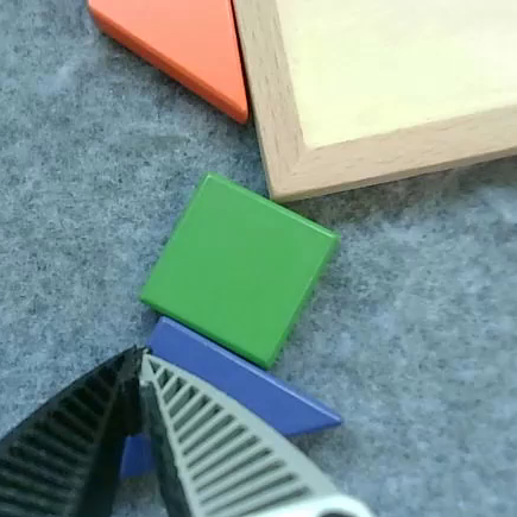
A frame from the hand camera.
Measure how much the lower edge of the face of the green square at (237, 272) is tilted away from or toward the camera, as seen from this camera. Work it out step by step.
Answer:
Normal (right, down, forward): (0.05, -0.13, -0.99)
Result: Toward by 6 degrees
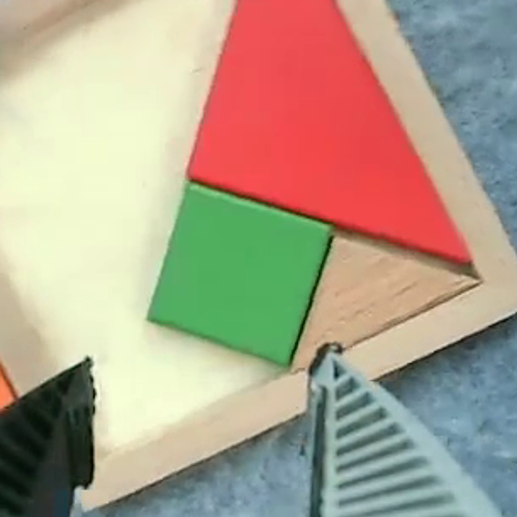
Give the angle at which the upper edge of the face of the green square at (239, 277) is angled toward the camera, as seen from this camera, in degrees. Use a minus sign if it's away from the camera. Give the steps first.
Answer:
Normal (right, down, forward): (0.03, 0.07, -1.00)
Result: 5
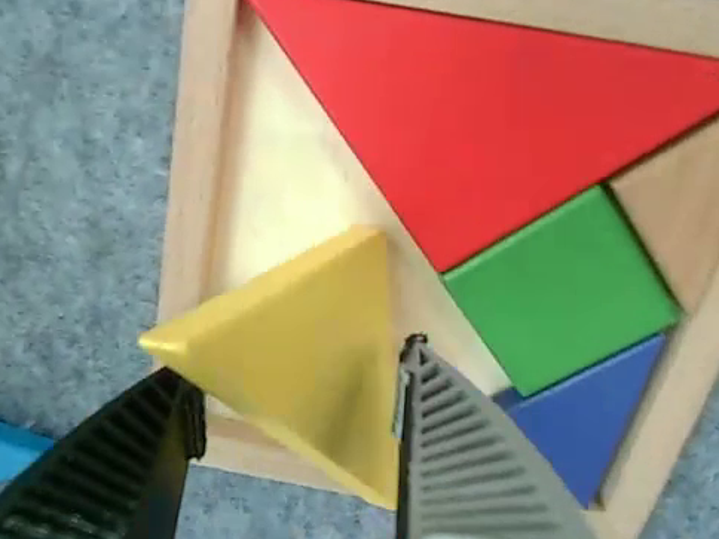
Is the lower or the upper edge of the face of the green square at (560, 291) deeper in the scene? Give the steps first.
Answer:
Normal (right, down, forward): (0.03, 0.41, -0.91)
Result: Lower
